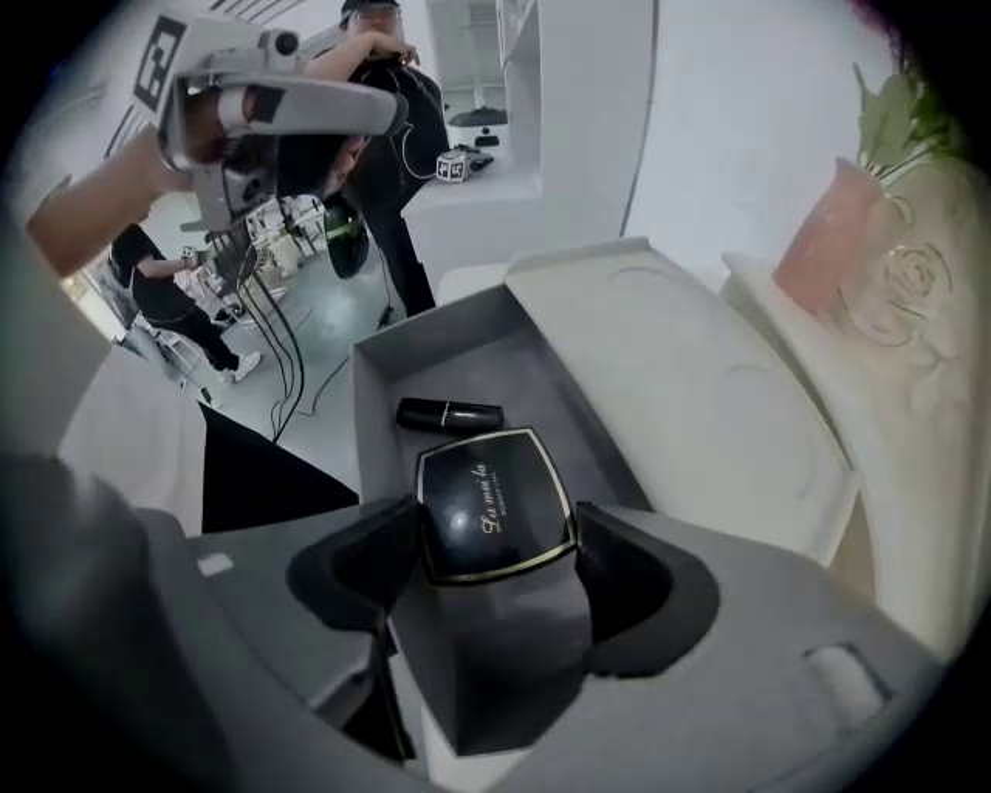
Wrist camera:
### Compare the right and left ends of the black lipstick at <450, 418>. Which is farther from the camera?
the left end

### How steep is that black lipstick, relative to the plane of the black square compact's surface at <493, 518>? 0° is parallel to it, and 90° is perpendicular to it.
2 degrees

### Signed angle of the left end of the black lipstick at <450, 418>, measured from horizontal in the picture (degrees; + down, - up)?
-5

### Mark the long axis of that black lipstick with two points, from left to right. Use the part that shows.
<396, 413> and <504, 422>

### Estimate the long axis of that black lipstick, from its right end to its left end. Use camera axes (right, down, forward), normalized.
x=-0.99, y=-0.06, z=0.12

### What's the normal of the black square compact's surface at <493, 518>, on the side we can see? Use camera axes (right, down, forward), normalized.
x=-0.03, y=-0.50, z=-0.86

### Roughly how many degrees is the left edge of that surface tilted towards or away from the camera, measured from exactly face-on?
away from the camera by 2 degrees

